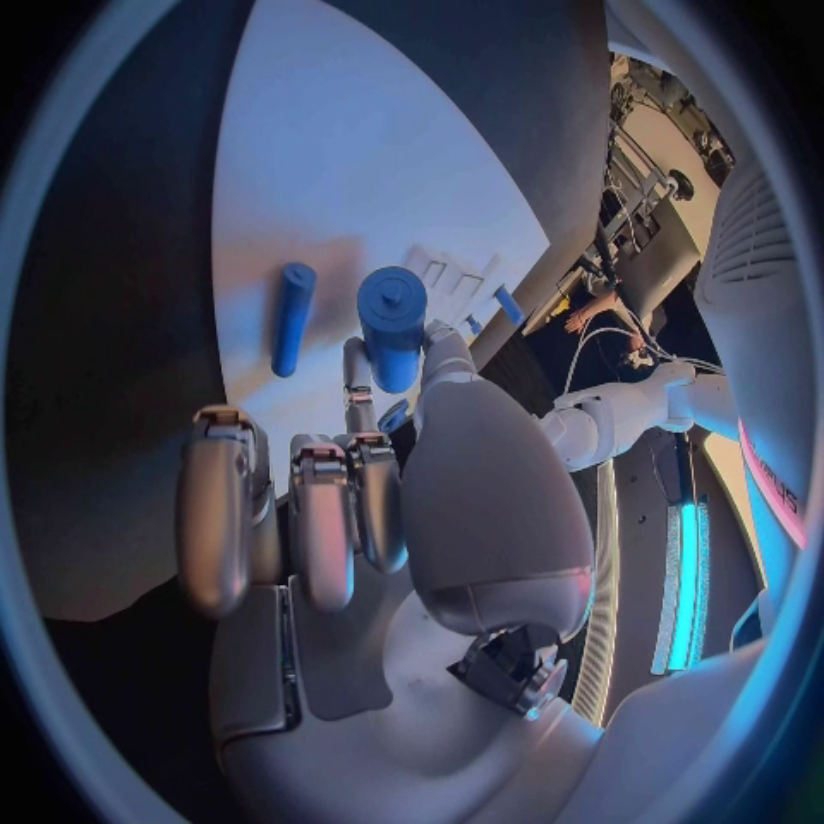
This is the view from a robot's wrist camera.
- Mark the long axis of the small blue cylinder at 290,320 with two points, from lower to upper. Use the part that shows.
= 281,376 and 303,264
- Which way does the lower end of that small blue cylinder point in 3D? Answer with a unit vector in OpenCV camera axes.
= x=-0.53, y=0.54, z=0.66
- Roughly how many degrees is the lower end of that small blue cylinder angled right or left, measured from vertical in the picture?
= 11° left
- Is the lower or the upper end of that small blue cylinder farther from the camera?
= the lower end
